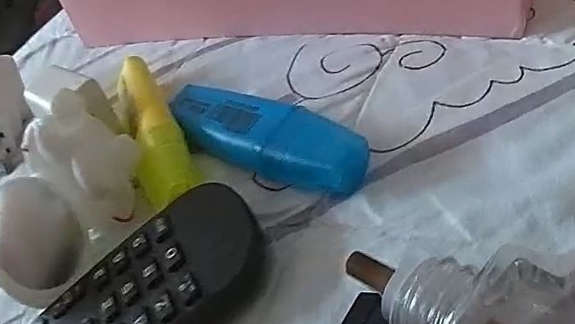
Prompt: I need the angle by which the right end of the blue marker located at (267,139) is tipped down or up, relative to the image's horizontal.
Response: down by 21 degrees

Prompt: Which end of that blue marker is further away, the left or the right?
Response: left

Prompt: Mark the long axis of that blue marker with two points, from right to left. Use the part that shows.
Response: (364,176) and (171,101)

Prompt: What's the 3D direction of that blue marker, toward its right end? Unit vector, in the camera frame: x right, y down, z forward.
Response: x=0.69, y=0.27, z=-0.68

